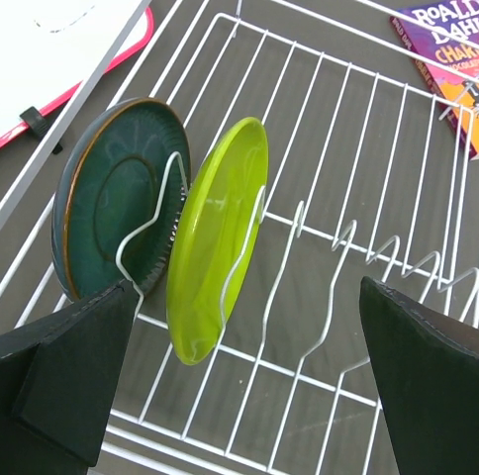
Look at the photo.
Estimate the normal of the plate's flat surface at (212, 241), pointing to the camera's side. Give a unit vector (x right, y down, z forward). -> [0.94, 0.23, -0.23]
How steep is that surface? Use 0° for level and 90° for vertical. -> 74°
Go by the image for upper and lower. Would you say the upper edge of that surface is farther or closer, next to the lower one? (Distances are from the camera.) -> Closer
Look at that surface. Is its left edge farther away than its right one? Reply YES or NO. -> NO
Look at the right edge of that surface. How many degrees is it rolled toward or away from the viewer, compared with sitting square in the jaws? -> 72° away
